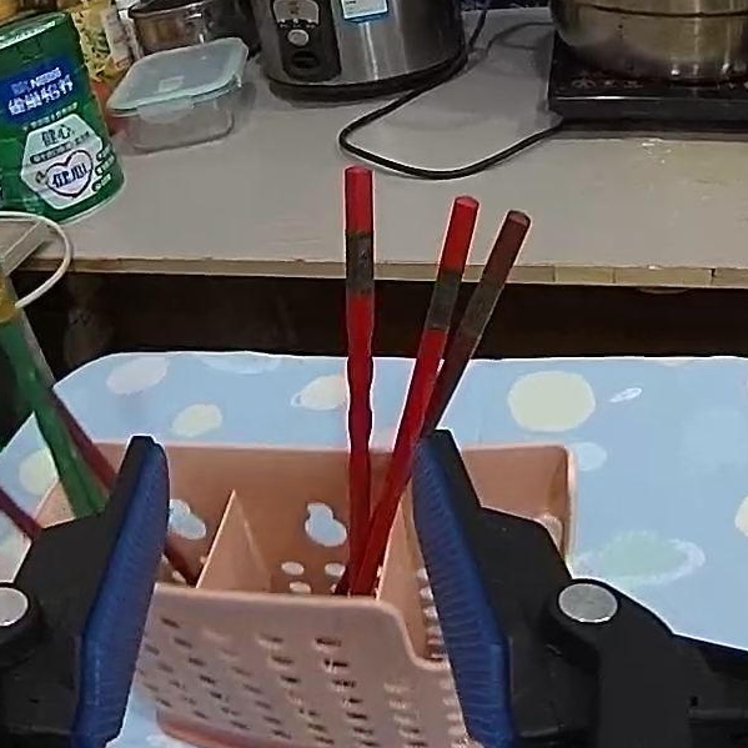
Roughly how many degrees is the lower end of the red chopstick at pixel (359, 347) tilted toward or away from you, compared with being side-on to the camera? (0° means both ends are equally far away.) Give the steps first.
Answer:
Ends: lower (358, 528); upper (358, 165)
Axis, upper to lower (right, down, forward): (0.00, 0.95, 0.32)
Result: 18 degrees away from me
